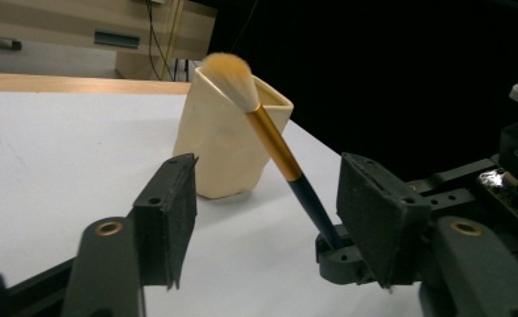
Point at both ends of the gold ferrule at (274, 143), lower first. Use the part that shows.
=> (296, 179) and (252, 108)
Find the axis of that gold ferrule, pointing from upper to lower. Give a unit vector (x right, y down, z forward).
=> x=0.46, y=0.67, z=0.58
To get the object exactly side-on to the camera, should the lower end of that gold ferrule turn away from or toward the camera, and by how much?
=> Turn it toward the camera by 35 degrees.
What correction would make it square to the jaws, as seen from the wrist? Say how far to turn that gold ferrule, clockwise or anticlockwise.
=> Turn it clockwise by 32 degrees.
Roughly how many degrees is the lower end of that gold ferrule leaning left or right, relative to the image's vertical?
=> Right by 32 degrees.
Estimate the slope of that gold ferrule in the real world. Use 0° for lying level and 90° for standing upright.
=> 40 degrees.
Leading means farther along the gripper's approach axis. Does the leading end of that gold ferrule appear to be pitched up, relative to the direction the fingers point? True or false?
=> False.
